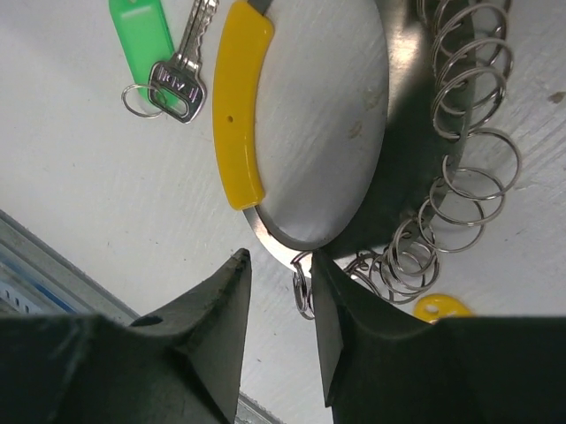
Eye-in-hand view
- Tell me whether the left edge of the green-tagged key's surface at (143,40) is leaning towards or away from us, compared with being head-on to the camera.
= away from us
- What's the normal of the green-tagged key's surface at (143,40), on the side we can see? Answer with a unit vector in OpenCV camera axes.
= x=-0.29, y=0.44, z=-0.85
